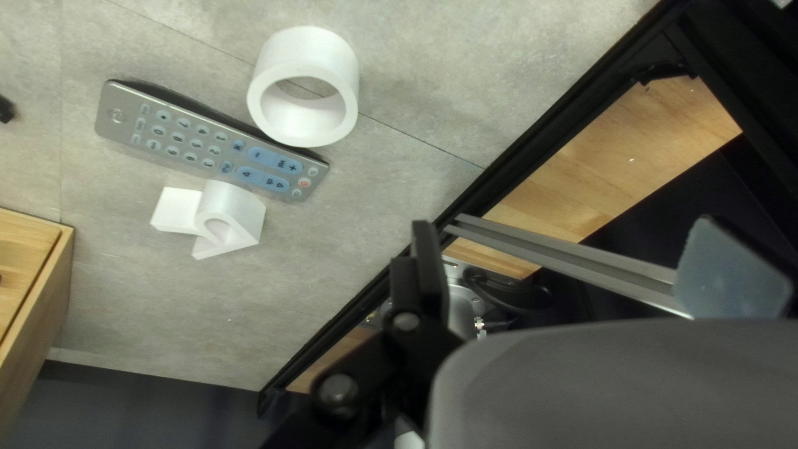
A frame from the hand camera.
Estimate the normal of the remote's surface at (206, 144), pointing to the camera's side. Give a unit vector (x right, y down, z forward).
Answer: x=0.11, y=0.78, z=-0.62
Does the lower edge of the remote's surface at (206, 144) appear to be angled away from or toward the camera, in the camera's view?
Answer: Away from the camera.
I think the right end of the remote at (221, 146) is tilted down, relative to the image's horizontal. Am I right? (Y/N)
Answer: Y
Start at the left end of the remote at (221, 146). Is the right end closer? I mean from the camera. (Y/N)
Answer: N
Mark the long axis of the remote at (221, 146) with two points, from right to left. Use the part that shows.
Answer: (322, 187) and (99, 97)
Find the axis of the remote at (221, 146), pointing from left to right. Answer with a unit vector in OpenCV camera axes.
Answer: x=0.80, y=0.31, z=0.52
